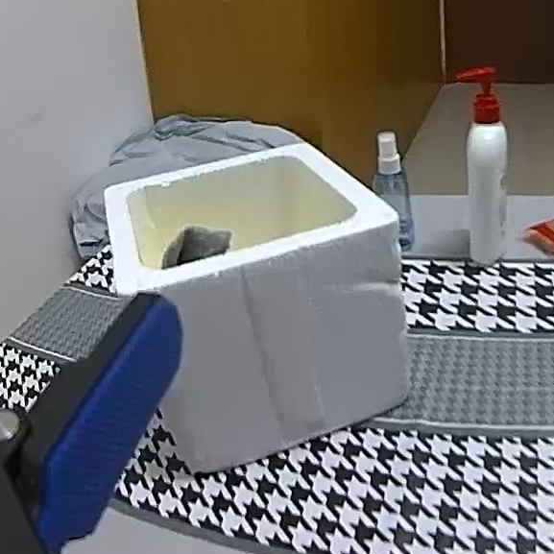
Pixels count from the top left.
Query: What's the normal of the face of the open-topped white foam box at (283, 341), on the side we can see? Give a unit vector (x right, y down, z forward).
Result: (0.32, 0.46, -0.83)
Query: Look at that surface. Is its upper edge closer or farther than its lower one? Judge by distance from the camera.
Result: Closer
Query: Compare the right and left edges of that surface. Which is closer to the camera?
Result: Left
